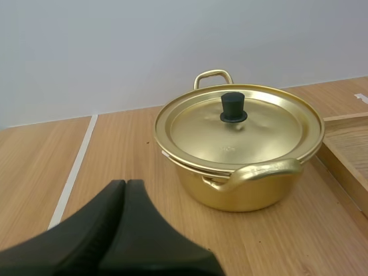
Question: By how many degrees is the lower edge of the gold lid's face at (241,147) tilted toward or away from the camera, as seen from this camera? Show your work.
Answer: Normal (right, down, forward): (-0.10, -0.82, -0.57)
Result: toward the camera by 53°

